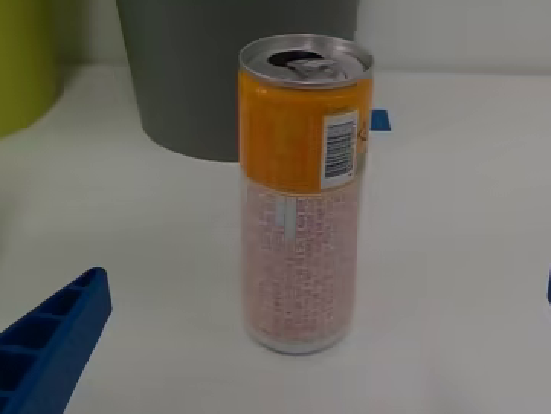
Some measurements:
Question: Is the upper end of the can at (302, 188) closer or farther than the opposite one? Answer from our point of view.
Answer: Closer.

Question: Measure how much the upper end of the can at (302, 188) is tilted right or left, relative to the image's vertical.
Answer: Right by 3 degrees.

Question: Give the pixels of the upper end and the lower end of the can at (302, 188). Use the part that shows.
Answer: (310, 34) and (294, 353)

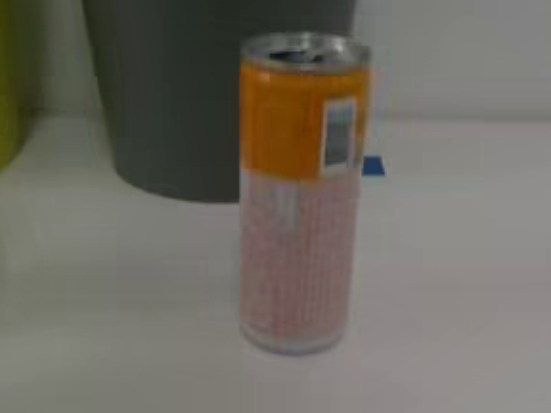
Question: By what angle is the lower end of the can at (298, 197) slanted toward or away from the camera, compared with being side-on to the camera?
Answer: Away by 27 degrees.

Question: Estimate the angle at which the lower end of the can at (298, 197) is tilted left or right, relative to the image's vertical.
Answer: Left by 5 degrees.

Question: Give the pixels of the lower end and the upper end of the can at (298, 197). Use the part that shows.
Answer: (285, 352) and (311, 32)

